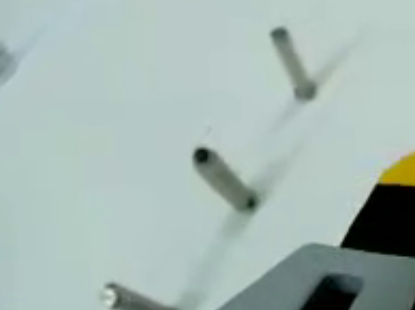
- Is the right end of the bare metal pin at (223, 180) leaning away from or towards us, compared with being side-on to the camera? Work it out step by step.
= Ends: right (253, 208); left (195, 151)
Axis, left to right (right, down, forward): x=0.45, y=0.47, z=0.76
Result: away
